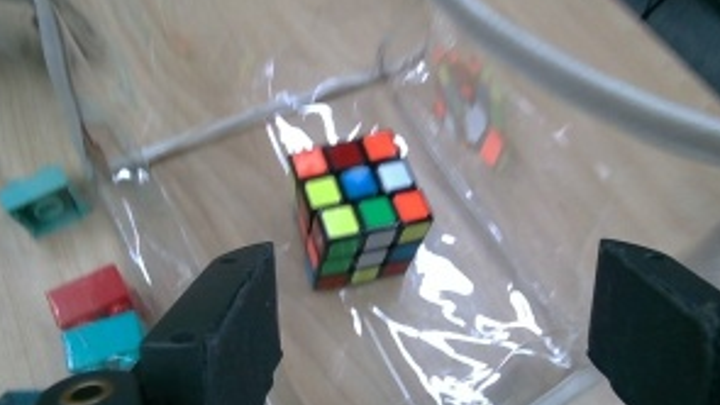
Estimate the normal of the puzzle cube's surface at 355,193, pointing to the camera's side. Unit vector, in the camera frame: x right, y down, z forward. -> x=0.07, y=-0.52, z=-0.85
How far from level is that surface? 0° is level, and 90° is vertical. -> 1°
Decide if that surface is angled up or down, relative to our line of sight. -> Up
